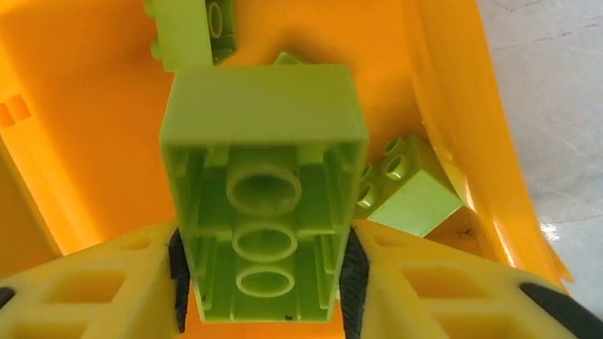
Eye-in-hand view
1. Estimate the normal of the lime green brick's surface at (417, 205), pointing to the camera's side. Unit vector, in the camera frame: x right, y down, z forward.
(-0.11, 0.46, -0.88)
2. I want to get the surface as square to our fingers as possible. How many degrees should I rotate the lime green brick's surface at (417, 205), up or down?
turn it down by 10°
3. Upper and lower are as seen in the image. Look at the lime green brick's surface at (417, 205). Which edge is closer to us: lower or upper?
the upper edge
